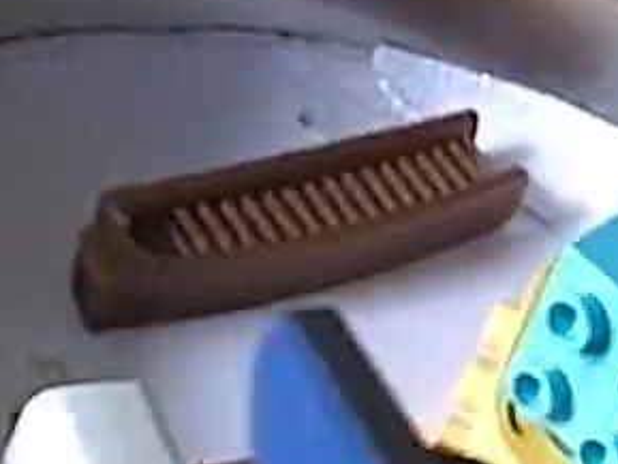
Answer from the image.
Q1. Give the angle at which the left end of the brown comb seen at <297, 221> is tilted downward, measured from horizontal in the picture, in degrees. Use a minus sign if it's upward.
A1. 15

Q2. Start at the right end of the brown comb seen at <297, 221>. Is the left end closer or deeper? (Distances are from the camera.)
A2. Closer

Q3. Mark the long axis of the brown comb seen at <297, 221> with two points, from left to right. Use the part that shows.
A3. <70, 277> and <520, 159>

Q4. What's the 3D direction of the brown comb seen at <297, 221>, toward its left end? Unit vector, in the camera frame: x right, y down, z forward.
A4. (-0.85, 0.21, -0.47)

